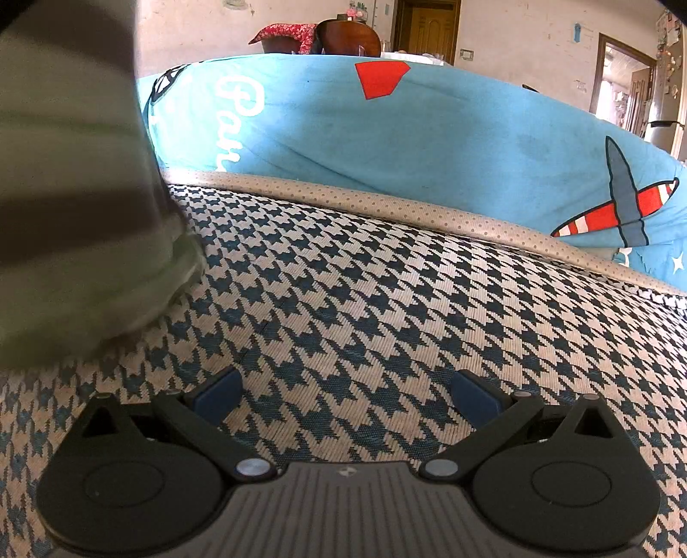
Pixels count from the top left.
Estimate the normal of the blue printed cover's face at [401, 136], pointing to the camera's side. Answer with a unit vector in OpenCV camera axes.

[-0.27, 0.23, -0.93]

